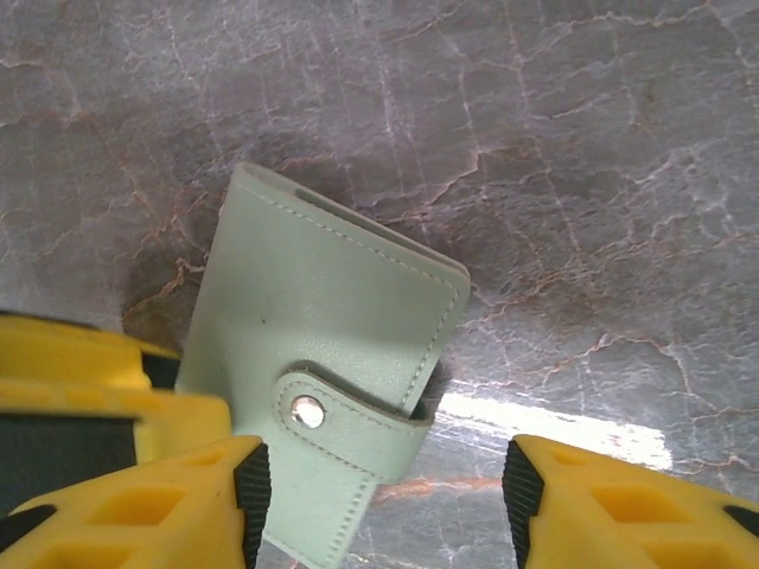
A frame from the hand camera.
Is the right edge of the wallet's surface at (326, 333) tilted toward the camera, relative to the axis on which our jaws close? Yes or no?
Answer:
yes
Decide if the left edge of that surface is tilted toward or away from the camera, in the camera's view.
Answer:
away
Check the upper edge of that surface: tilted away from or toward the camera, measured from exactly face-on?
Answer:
toward
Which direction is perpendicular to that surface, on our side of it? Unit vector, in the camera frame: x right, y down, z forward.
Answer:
[-0.29, 0.20, -0.94]
